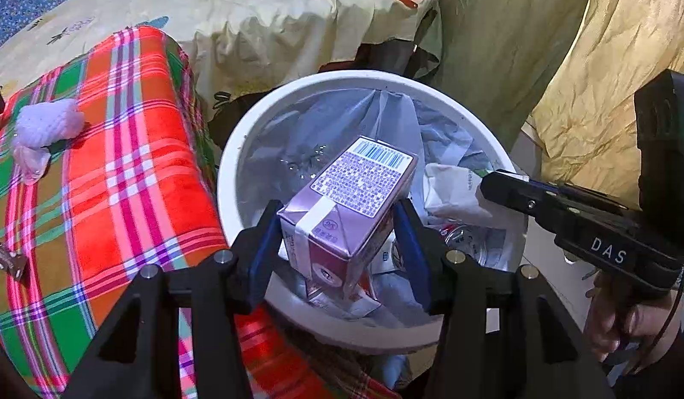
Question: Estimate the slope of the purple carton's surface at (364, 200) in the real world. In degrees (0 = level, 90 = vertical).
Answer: 10 deg.

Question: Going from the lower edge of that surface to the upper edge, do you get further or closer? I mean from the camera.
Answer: Further.

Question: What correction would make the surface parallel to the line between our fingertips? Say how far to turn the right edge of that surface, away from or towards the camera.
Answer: Turn it 2 deg towards the camera.

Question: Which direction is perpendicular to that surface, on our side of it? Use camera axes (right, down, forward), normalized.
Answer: (0.06, -0.61, -0.79)

